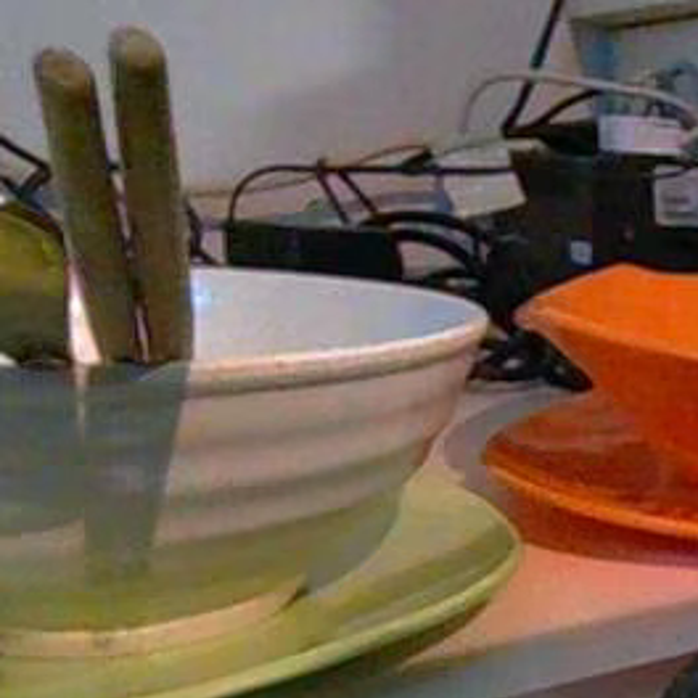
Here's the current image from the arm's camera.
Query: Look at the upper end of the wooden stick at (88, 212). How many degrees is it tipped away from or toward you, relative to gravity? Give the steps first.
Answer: Ends: upper (42, 47); lower (126, 358)
Axis, lower to upper (right, down, forward): [-0.06, -0.92, -0.39]
Up: [-0.06, -0.99, -0.16]
Result: Toward me by 14 degrees
